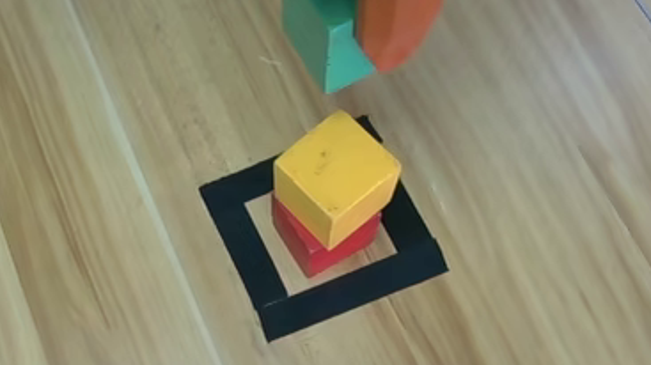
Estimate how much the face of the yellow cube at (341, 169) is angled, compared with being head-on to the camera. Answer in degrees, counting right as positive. 7
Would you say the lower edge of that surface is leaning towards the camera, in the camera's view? yes
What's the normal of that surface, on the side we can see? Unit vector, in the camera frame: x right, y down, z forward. x=0.08, y=-0.45, z=-0.89
